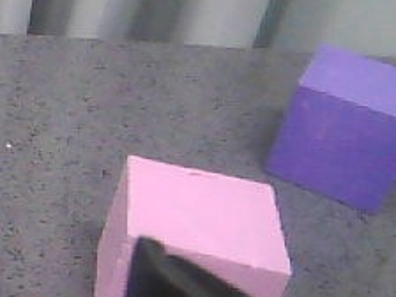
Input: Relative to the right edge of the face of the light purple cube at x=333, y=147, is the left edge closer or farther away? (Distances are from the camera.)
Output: farther away
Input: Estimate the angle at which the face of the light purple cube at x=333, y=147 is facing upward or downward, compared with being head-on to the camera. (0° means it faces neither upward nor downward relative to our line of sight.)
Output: down by 27 degrees
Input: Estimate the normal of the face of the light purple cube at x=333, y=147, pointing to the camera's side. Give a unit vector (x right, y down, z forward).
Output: x=-0.30, y=0.44, z=-0.85
